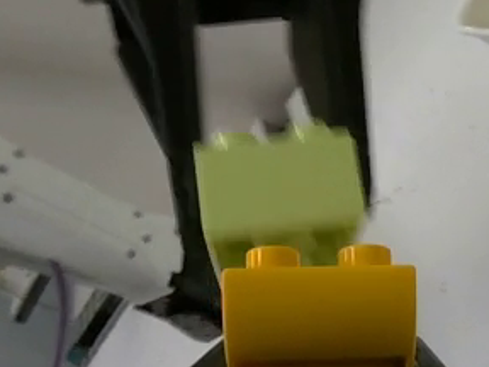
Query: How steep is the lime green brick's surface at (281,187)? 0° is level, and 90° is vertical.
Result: 57 degrees.
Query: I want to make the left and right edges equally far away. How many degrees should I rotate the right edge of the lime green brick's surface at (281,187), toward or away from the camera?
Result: 0 degrees.
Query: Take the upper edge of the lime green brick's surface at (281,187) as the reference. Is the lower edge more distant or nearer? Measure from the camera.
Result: Nearer.
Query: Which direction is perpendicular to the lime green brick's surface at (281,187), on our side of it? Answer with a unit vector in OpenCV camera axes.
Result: x=-0.04, y=-0.39, z=-0.92
